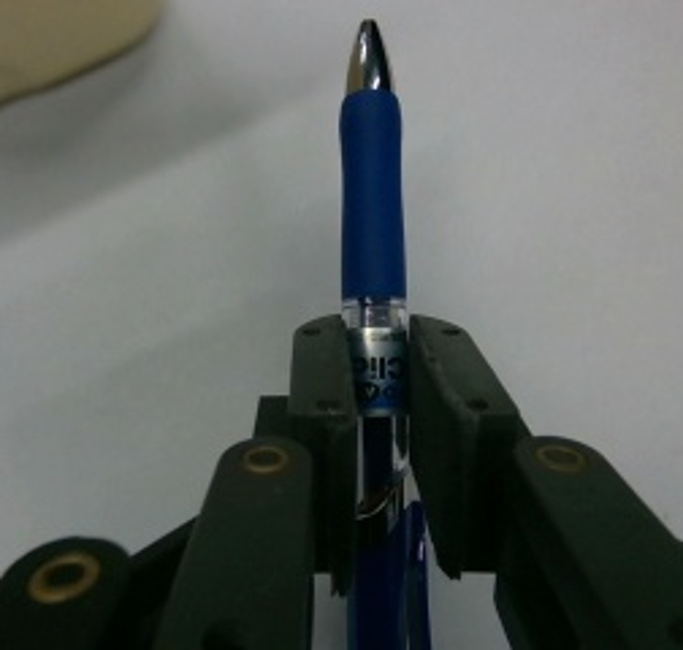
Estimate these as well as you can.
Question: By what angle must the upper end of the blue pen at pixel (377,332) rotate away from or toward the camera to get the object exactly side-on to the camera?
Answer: Turn it 8 degrees toward the camera

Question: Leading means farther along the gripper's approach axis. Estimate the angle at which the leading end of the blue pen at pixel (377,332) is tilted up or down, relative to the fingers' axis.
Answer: 65 degrees up

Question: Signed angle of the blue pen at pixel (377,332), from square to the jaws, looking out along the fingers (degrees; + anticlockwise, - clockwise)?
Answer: 2

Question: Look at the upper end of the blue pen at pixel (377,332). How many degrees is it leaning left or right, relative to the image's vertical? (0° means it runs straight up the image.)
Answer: 2 degrees left

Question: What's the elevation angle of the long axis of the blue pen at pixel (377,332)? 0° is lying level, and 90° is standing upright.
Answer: 9 degrees

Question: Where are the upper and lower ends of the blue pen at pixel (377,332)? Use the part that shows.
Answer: (364,20) and (389,649)

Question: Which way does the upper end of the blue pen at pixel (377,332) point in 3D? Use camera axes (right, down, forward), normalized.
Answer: [-0.03, -0.99, 0.12]

